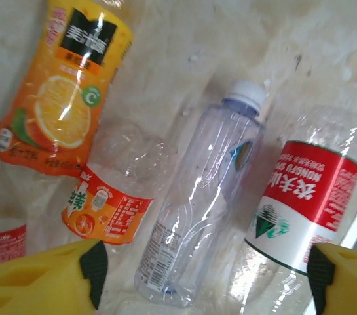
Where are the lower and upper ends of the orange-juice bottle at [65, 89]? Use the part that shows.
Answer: [35, 171] and [97, 3]
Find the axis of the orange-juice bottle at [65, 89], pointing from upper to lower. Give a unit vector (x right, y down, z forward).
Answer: (-0.32, 0.95, -0.02)
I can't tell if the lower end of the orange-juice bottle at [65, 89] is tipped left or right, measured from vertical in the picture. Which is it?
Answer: Left.
